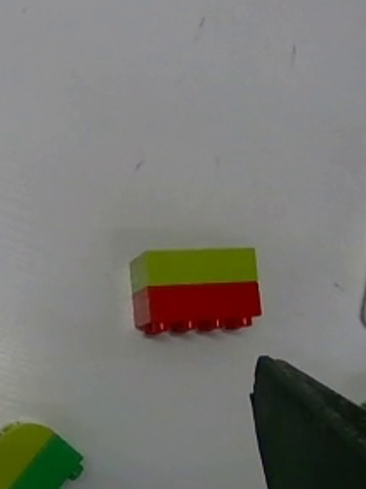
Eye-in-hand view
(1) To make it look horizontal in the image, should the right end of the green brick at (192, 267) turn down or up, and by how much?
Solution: Turn it 4° down.
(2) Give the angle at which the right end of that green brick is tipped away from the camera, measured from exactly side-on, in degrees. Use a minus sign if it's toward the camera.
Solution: 21
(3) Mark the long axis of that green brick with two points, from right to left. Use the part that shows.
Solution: (256, 263) and (130, 271)
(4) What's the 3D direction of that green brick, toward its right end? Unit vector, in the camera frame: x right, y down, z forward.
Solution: x=0.94, y=-0.05, z=0.34
